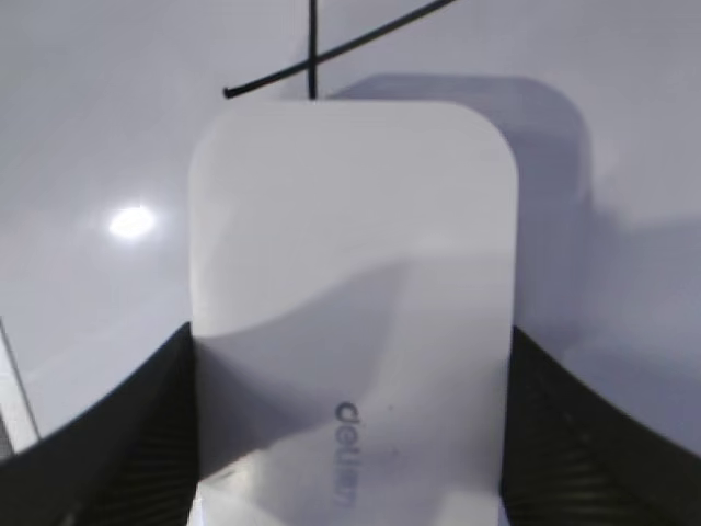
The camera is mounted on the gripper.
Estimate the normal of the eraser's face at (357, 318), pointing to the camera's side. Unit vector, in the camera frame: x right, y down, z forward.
x=-0.03, y=0.14, z=-0.99
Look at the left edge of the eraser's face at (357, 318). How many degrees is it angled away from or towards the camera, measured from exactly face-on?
away from the camera by 1°
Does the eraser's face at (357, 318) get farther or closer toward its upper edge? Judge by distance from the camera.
closer
